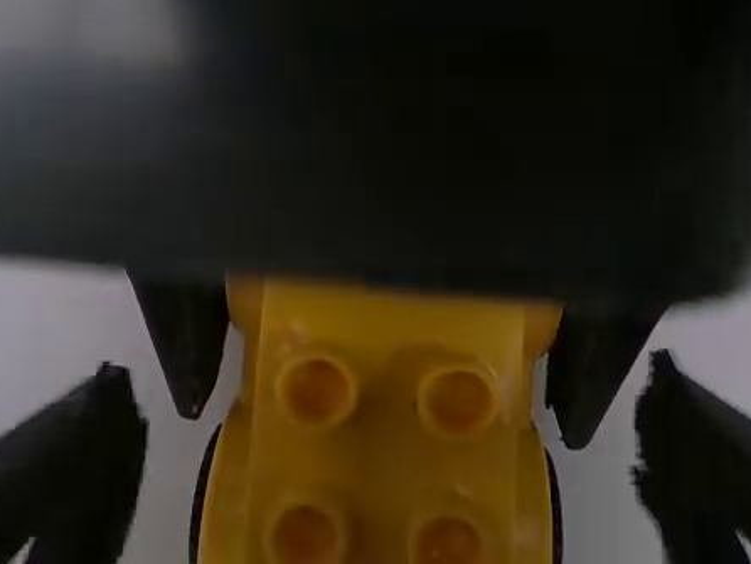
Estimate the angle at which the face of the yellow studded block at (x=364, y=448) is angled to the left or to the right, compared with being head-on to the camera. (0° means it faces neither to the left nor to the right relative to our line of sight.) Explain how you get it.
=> Normal (right, down, forward): [0.00, 0.05, -1.00]
Result: 1° left
